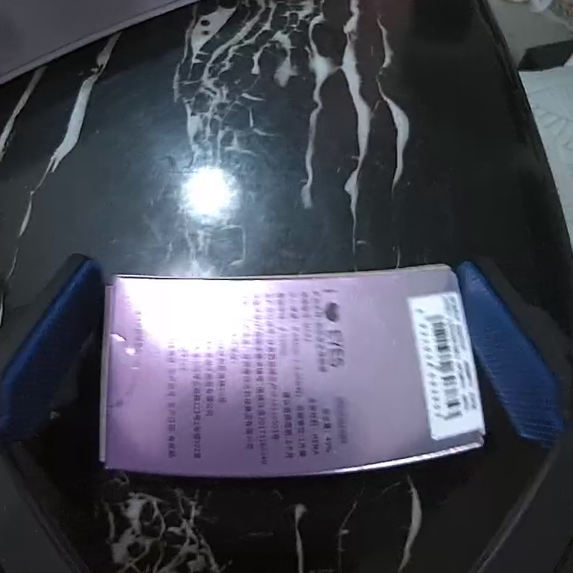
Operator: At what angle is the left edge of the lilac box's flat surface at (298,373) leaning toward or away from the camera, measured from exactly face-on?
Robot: toward by 5°
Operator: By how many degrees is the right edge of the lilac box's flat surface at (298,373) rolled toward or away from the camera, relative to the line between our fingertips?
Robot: away by 2°
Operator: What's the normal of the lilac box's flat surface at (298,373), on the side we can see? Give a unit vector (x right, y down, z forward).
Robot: [0.06, -0.29, -0.95]
